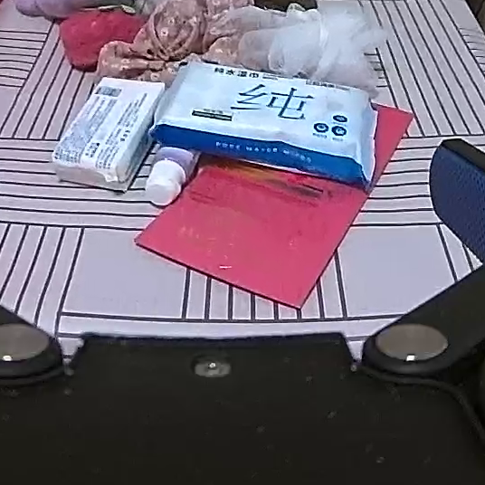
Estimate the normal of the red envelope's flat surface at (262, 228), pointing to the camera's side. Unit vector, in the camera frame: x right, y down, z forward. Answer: (0.01, -0.70, -0.72)
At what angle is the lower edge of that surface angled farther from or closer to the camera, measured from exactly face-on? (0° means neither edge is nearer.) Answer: Closer to the camera by 45°
